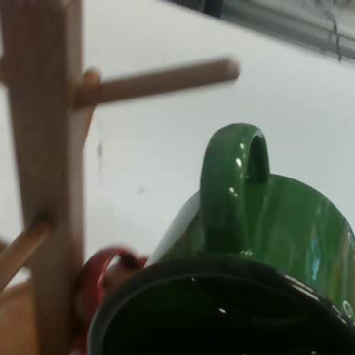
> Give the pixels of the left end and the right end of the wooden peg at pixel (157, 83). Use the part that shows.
(73, 99) and (238, 67)
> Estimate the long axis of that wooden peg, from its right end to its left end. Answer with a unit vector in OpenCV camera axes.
x=-0.91, y=0.14, z=0.38
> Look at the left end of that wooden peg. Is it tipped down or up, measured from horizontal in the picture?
down
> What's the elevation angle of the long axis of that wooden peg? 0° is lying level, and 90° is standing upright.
30 degrees
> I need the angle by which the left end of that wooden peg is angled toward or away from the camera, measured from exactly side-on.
away by 23 degrees
